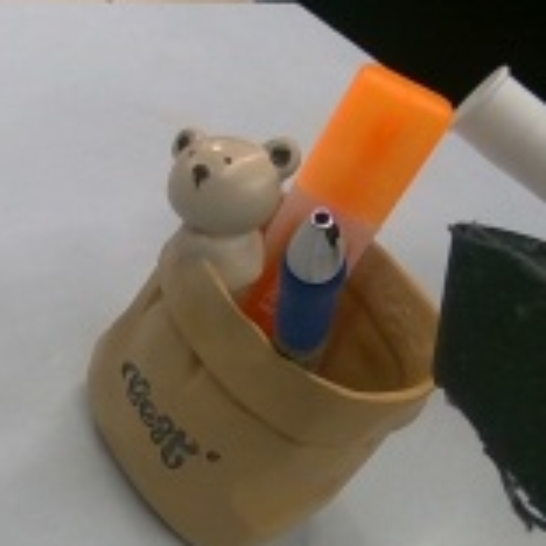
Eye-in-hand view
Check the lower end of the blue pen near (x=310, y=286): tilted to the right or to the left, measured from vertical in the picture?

left

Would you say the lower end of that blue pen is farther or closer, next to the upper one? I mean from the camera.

farther

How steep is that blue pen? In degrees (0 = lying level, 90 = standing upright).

57°

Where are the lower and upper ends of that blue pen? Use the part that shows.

(x=293, y=363) and (x=326, y=209)

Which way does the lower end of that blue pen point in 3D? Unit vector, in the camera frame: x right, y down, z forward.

(-0.05, 0.44, 0.89)

